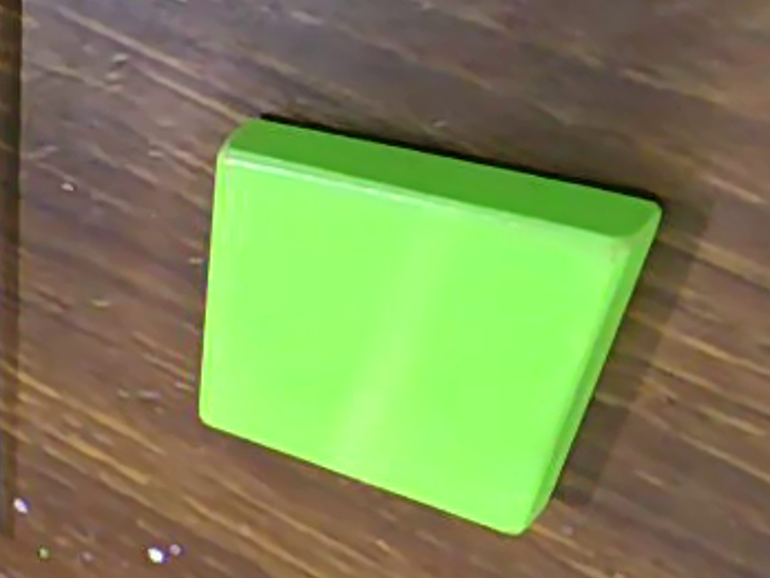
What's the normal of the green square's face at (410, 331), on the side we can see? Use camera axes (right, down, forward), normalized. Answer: (-0.43, 0.54, -0.73)
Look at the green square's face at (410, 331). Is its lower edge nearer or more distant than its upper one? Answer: more distant
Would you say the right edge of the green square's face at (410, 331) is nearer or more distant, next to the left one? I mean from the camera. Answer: nearer
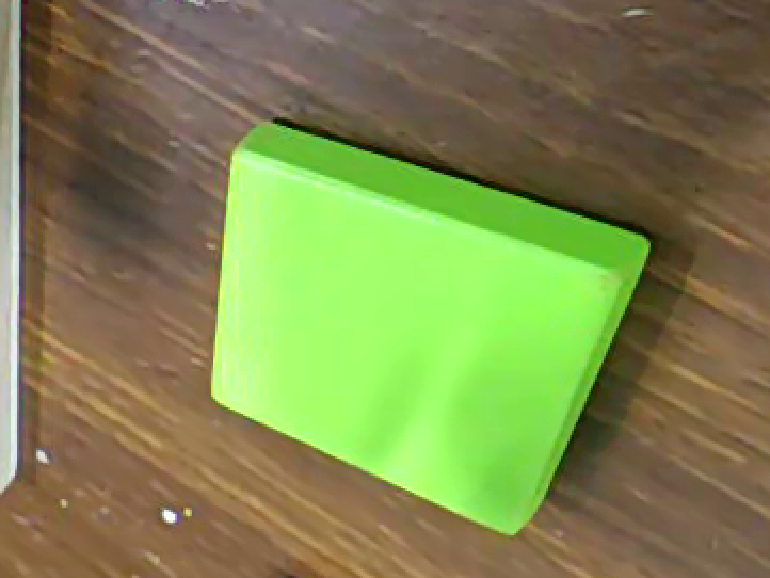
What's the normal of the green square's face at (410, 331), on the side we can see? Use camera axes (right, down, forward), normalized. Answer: (-0.46, 0.54, -0.71)
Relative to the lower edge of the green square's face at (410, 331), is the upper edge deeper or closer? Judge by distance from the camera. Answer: closer
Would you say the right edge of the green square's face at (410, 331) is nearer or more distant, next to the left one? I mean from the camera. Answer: nearer
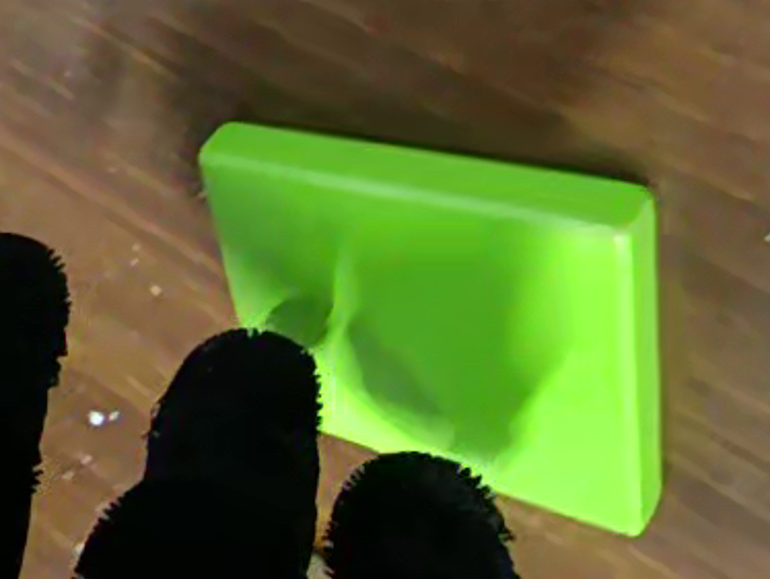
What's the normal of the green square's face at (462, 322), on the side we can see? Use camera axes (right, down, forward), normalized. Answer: (-0.44, 0.65, -0.63)
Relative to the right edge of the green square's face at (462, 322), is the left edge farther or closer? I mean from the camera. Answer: farther
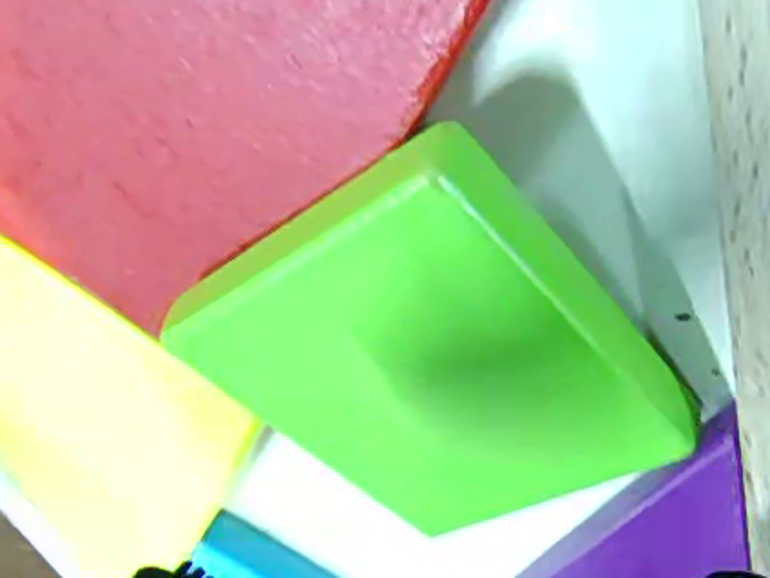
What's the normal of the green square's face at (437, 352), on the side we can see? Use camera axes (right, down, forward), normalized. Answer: (-0.36, 0.62, -0.70)
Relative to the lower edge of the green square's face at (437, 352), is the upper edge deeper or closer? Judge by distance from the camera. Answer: closer
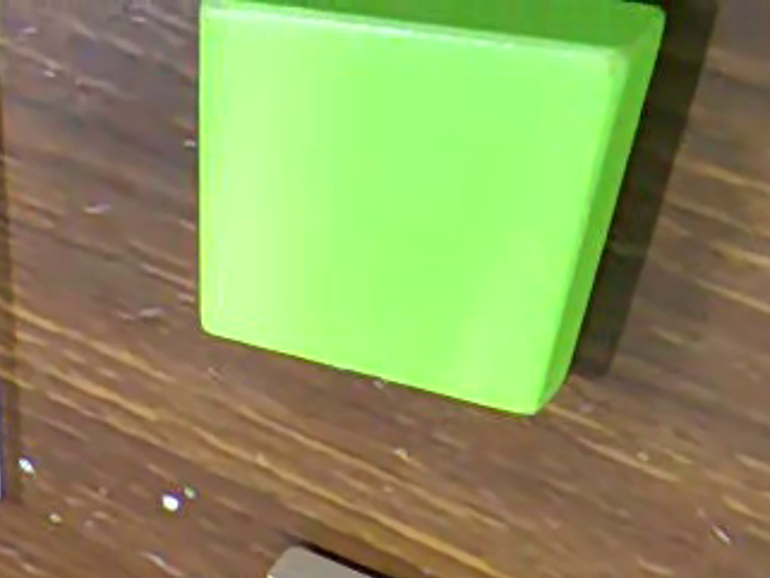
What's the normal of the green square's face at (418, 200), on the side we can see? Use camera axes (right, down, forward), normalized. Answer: (-0.44, 0.55, -0.70)
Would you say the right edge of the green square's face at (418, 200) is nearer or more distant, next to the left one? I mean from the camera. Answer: nearer
